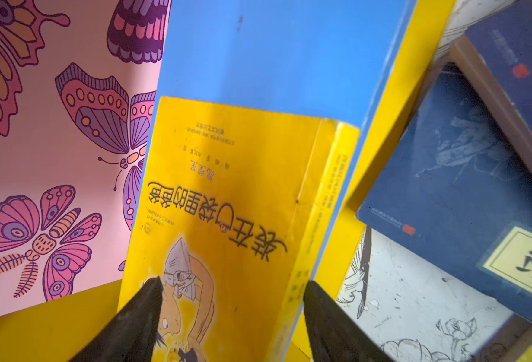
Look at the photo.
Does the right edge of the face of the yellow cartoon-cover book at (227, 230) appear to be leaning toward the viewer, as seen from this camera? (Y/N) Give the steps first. Normal (right, down, forward): x=-0.50, y=-0.01, z=-0.87
Result: Y
